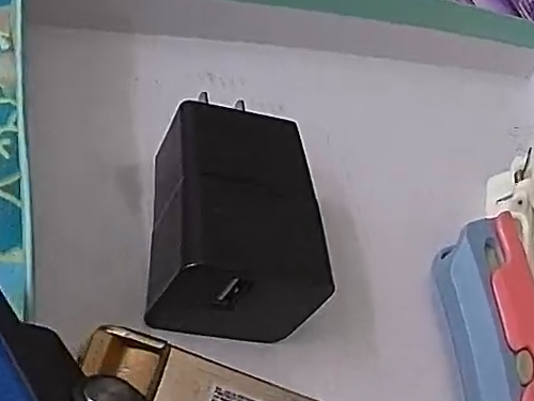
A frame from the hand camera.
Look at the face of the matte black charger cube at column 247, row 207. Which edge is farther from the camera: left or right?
right

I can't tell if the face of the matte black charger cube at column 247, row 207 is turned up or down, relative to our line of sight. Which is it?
up

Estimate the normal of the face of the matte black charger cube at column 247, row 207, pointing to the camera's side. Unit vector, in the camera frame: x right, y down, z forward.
[0.46, -0.58, -0.68]

